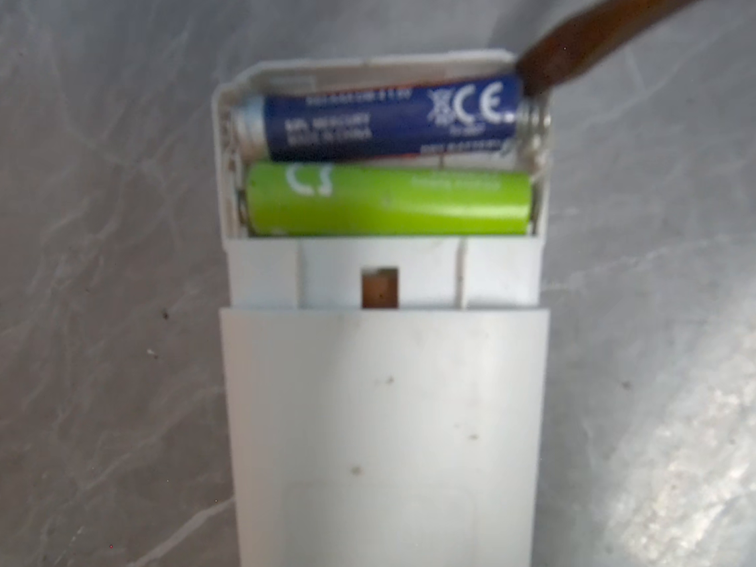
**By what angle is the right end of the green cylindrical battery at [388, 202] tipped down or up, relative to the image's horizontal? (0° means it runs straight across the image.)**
down by 1 degree

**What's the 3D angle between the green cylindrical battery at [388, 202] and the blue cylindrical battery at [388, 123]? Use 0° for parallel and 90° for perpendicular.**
6 degrees

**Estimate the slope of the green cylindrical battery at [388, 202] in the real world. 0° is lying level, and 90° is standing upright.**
13 degrees

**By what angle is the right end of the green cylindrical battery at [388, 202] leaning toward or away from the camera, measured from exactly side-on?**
toward the camera by 2 degrees

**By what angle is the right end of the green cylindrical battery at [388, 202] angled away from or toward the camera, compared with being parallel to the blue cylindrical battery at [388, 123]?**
away from the camera by 3 degrees

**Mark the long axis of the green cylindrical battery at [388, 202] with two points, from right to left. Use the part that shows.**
[531, 205] and [245, 200]

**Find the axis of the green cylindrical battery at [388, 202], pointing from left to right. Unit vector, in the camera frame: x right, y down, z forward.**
(1.00, 0.02, -0.05)

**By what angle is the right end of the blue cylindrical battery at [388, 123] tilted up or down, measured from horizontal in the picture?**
up by 6 degrees

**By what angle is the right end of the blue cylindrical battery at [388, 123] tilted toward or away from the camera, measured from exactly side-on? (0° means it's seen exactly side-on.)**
toward the camera by 4 degrees

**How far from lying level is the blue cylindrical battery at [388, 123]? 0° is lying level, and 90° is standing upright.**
10 degrees

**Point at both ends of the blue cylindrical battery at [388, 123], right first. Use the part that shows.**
[546, 107] and [235, 138]

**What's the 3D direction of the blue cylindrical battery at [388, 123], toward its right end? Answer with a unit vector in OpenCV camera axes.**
(0.99, -0.06, -0.11)

